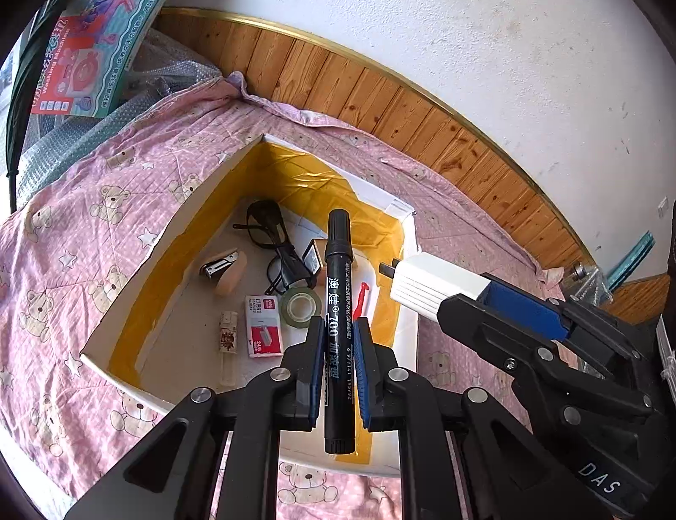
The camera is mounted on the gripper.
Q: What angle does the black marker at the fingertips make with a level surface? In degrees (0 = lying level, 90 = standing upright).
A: 5°
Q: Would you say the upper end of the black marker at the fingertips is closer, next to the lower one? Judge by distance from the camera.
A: Nope
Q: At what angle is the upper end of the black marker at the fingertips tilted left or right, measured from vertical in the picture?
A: 0°
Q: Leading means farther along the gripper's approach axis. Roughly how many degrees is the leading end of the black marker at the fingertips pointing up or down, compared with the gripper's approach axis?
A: Up by 44°
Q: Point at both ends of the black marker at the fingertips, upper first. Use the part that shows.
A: 338,209 and 338,454
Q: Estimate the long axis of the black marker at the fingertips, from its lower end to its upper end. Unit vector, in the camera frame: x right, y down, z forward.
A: x=0.00, y=-0.86, z=0.51
